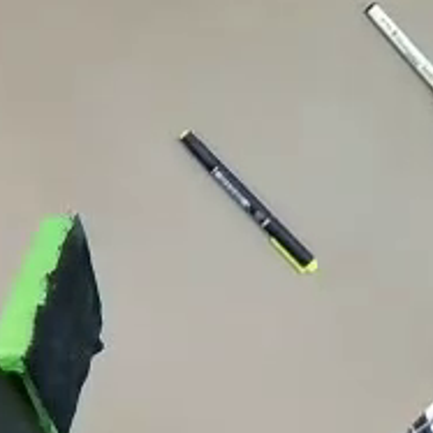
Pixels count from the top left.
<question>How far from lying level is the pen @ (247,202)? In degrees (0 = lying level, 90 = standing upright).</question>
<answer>2°</answer>
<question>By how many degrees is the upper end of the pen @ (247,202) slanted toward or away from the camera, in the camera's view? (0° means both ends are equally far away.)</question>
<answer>toward by 3°</answer>
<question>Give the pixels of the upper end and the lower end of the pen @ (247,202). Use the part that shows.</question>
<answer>(183,133) and (312,270)</answer>
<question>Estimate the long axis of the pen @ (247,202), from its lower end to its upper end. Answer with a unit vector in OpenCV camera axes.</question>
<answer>[-0.68, -0.73, -0.04]</answer>
